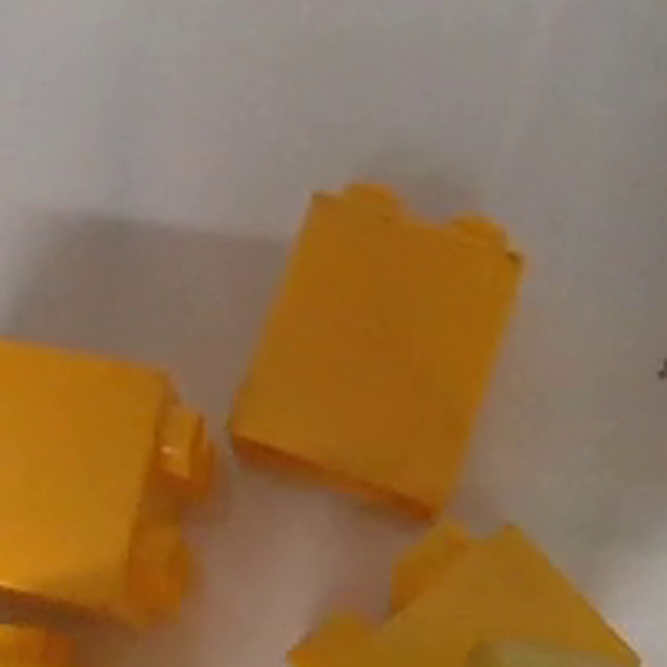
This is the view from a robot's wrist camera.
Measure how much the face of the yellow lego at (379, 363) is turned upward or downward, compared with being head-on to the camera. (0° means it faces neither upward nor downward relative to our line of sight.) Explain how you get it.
Normal (right, down, forward): [0.03, -0.28, -0.96]
Result: 15 degrees upward
